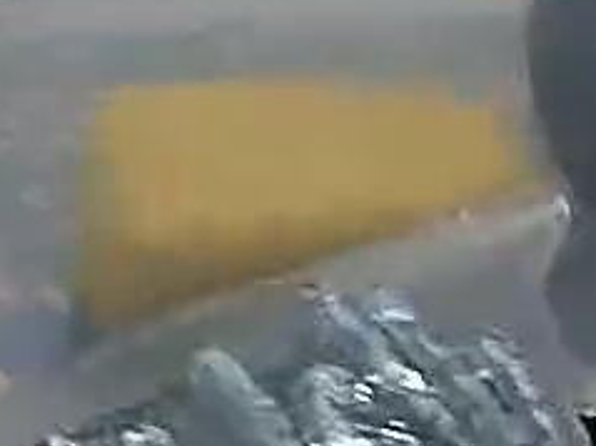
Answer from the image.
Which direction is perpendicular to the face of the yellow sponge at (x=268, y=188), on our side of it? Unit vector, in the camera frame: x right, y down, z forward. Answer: x=0.33, y=0.59, z=-0.74
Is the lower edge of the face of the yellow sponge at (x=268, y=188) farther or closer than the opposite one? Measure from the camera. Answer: Farther
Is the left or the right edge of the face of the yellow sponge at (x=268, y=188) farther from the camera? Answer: The right edge
